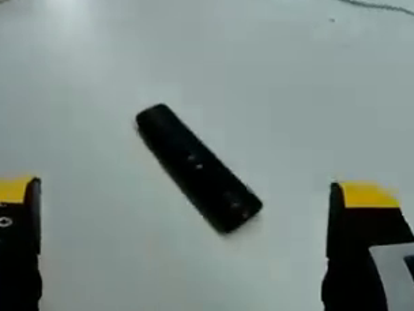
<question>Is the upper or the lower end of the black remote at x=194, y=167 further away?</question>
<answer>upper</answer>
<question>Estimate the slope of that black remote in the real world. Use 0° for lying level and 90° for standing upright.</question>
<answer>1°</answer>
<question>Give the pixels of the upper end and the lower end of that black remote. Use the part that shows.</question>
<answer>x=145, y=108 and x=244, y=223</answer>
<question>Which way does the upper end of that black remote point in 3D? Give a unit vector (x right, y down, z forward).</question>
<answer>(-0.60, -0.66, 0.45)</answer>
